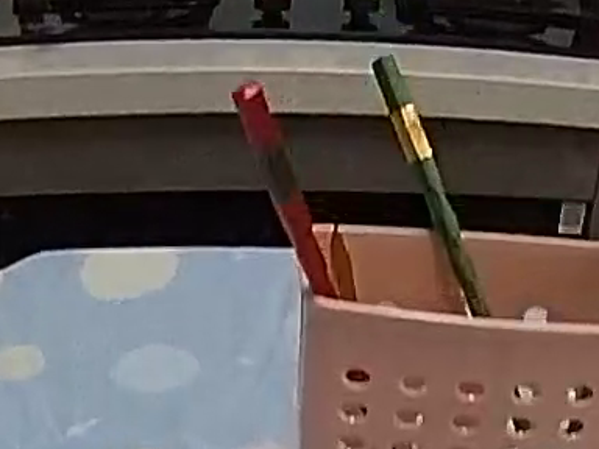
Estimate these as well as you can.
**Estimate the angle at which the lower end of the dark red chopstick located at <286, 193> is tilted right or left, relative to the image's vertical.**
21° right

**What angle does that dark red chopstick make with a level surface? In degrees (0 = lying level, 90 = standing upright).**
67°

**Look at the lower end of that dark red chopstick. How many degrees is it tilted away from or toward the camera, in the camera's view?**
35° away

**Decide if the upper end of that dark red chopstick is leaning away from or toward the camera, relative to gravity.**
Toward

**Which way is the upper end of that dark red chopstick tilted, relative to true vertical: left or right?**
Left

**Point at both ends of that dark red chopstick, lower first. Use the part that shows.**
<328, 302> and <245, 83>

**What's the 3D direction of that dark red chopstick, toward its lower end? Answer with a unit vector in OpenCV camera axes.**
(0.29, 0.75, 0.59)

